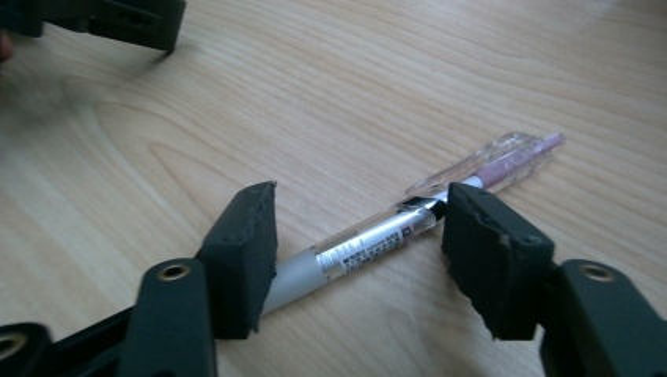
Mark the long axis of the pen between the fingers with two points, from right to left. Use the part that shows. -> 556,127 and 258,302
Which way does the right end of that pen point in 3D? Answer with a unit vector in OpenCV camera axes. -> [0.86, -0.45, 0.25]
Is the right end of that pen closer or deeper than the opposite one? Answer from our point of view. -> Deeper.
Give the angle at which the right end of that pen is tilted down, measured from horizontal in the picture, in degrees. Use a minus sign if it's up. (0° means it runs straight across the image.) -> -30
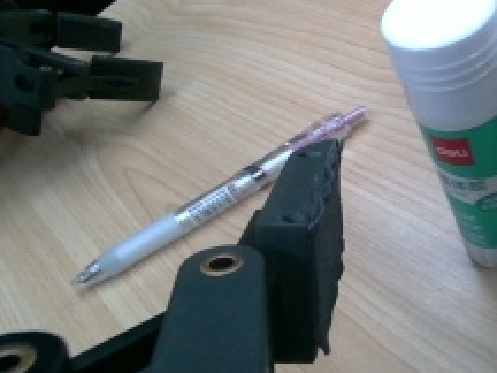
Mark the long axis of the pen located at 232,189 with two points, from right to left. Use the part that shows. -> 363,105 and 77,288
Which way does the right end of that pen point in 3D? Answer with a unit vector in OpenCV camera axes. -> [0.82, -0.54, -0.17]
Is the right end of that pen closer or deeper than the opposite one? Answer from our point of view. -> Closer.
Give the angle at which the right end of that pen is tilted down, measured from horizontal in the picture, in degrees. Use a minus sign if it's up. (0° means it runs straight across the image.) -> -33
